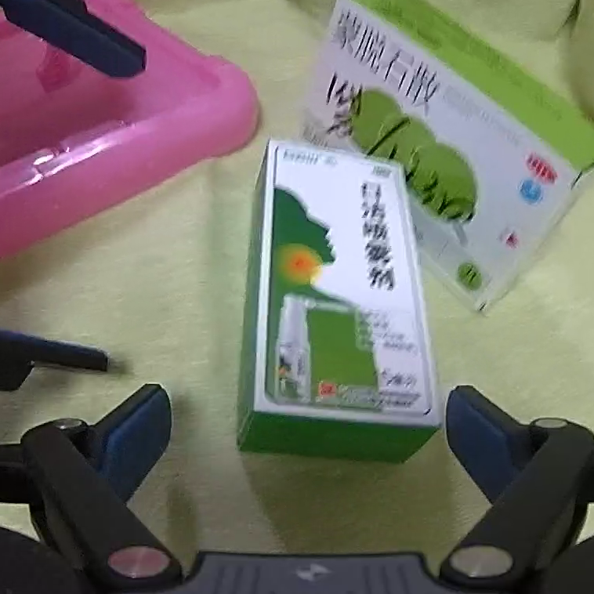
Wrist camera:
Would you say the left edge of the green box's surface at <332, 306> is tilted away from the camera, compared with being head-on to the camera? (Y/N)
N
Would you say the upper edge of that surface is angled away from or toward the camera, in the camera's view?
Away
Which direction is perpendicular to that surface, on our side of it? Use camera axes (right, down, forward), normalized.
x=0.23, y=-0.57, z=-0.79
